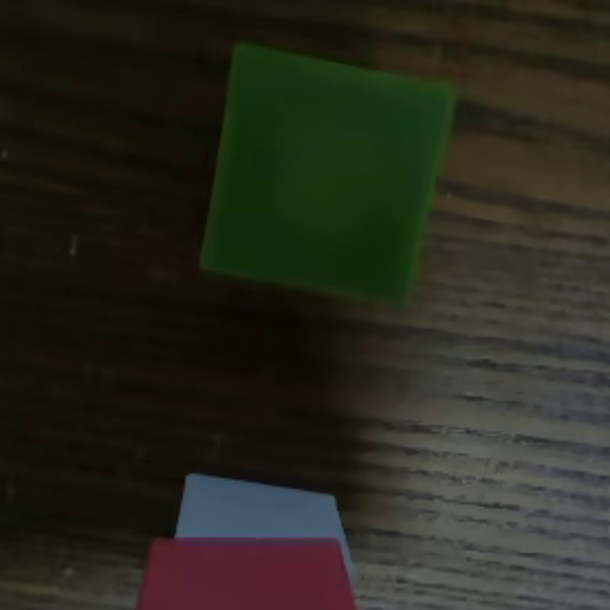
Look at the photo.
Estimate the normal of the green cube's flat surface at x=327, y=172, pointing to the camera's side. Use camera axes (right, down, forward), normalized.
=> [0.05, 0.18, -0.98]
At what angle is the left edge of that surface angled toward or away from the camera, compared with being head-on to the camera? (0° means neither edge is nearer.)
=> toward the camera by 5°
